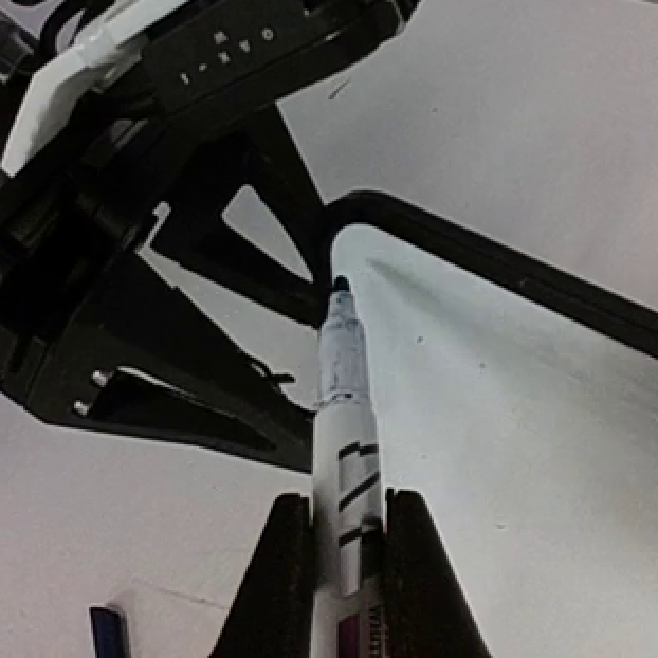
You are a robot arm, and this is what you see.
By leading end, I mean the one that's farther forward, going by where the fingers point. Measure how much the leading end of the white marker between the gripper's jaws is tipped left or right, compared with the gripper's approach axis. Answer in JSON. {"direction": "left", "degrees": 1}
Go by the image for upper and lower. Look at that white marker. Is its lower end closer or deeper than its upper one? Closer.
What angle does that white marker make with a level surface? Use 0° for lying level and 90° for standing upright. 17 degrees.
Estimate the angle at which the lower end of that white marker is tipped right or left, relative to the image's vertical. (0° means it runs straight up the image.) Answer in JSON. {"direction": "right", "degrees": 1}
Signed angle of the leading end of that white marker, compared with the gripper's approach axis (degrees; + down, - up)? 1
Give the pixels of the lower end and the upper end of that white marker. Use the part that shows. x=352, y=657 and x=344, y=278
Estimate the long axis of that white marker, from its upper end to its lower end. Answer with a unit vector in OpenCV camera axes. (-0.01, 0.63, -0.78)
